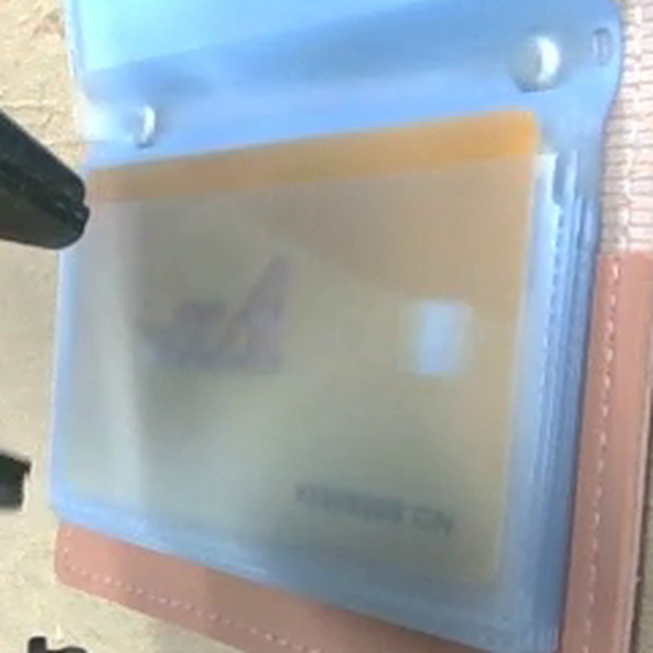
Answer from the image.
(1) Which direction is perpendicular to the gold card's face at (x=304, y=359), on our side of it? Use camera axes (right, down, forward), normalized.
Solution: [-0.68, -0.02, -0.73]
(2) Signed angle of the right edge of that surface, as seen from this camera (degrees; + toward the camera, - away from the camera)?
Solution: 44
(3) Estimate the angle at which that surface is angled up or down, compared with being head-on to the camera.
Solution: 0 degrees
